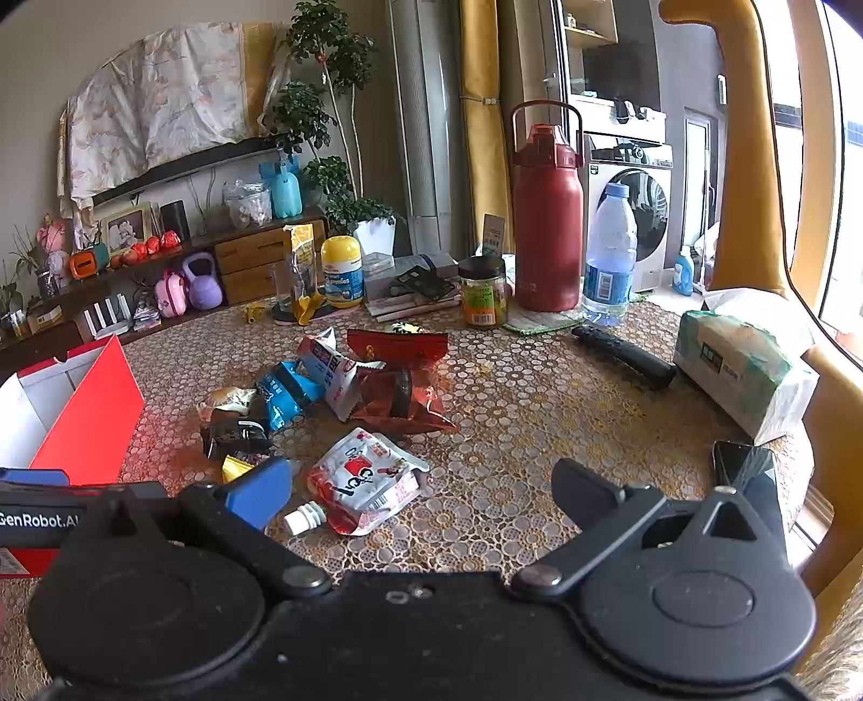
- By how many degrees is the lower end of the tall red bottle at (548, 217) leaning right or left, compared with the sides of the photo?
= right by 1 deg
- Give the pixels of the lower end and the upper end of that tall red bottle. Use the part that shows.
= (548, 311) and (543, 123)
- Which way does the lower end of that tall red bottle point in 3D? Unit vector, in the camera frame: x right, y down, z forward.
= (0.08, 0.91, 0.40)
